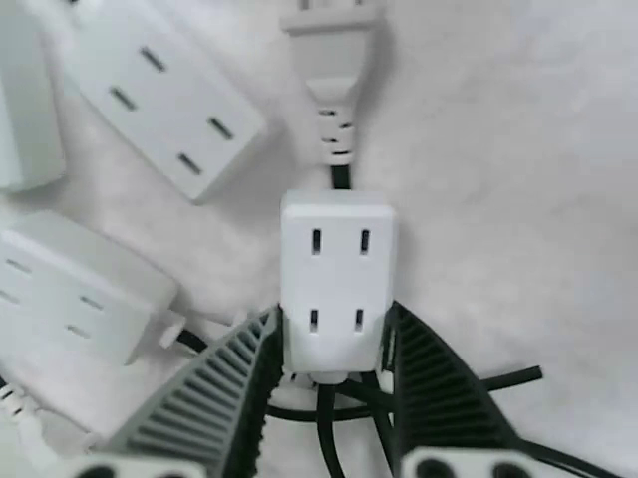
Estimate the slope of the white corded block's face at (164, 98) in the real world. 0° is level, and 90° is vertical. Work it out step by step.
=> Normal (right, down, forward): x=-0.04, y=0.35, z=-0.94
Up: x=-0.05, y=0.38, z=-0.92
Result: 2°
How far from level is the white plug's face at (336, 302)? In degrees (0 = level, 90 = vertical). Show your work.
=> Normal (right, down, forward): x=-0.03, y=0.37, z=-0.93
Up: x=-0.05, y=0.38, z=-0.92
Result: 2°
